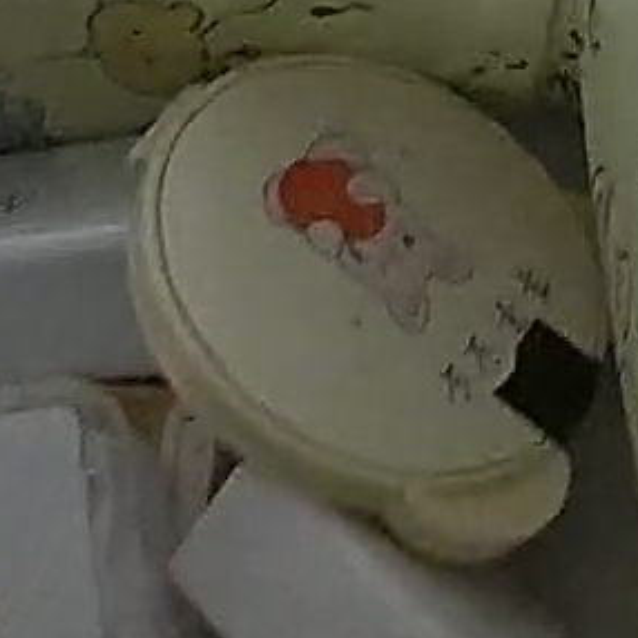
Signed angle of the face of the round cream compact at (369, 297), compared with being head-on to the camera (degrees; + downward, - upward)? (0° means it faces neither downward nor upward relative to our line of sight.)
-30
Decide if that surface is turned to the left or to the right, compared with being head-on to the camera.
Right
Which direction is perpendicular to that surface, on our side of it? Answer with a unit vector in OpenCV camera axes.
x=0.32, y=-0.46, z=-0.83
